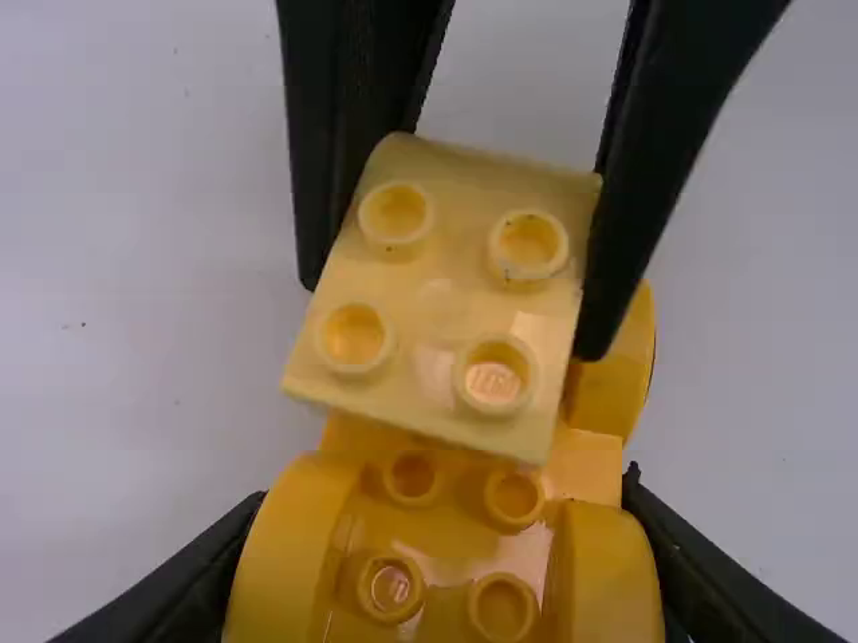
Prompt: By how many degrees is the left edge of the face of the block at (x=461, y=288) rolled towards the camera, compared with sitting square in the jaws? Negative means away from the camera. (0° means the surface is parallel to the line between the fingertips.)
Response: 0

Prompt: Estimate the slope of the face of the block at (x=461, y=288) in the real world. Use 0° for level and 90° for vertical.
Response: 12°.

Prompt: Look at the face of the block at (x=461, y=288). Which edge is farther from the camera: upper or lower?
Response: The upper edge.

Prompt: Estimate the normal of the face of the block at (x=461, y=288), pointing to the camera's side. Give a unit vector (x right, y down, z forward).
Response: (-0.03, -0.35, -0.93)

